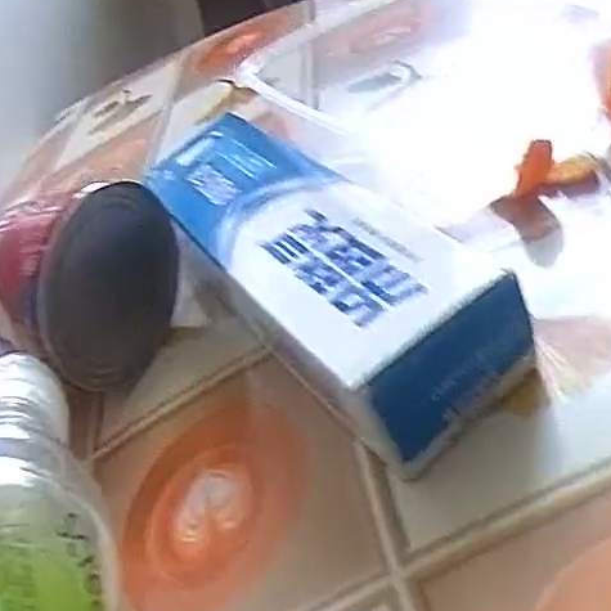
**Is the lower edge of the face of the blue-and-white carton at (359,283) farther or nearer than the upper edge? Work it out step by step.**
Normal (right, down, forward): x=-0.38, y=-0.75, z=-0.54
Result: nearer

